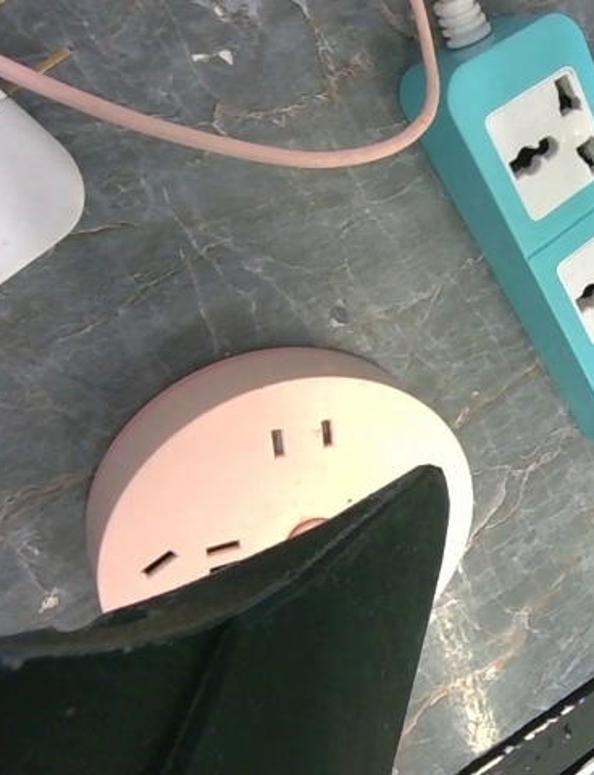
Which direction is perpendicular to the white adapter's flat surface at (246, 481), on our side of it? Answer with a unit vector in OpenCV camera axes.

(0.25, 0.31, -0.92)

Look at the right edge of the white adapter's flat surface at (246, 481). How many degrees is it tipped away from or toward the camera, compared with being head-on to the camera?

away from the camera by 14 degrees

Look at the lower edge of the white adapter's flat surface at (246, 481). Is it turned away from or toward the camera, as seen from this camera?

away from the camera

